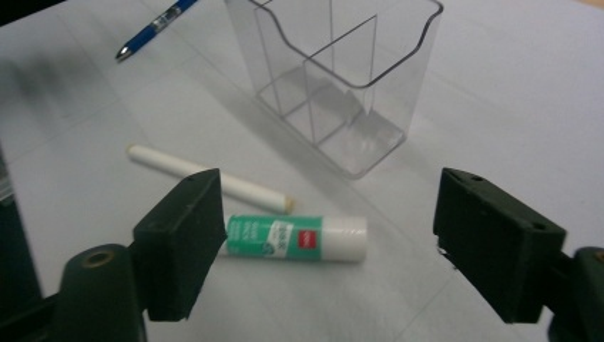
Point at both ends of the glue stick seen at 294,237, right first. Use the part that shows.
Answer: 366,242 and 222,233
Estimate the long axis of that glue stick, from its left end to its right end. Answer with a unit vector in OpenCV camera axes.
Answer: x=0.99, y=0.03, z=-0.13
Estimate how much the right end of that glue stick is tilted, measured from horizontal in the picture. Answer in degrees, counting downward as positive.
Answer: 3
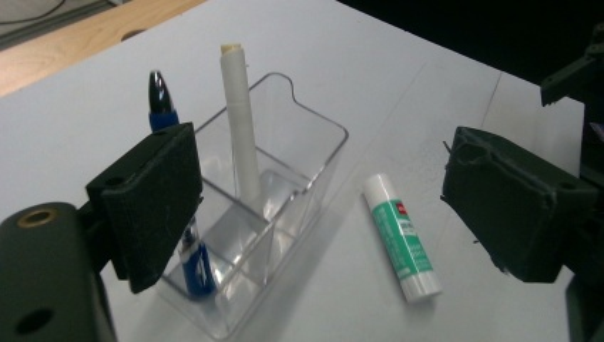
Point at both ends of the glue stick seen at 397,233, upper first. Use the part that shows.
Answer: 372,176 and 426,298
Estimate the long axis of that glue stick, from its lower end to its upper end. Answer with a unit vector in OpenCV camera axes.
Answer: x=-0.24, y=-0.80, z=0.56
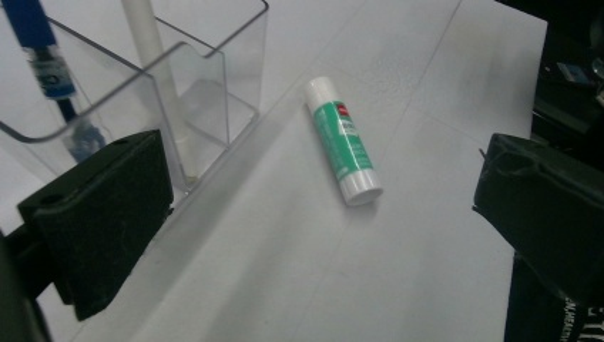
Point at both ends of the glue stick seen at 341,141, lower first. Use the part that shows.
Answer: 367,201 and 314,79
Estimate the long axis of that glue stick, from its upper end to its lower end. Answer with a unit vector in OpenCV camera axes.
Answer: x=0.29, y=0.84, z=-0.45
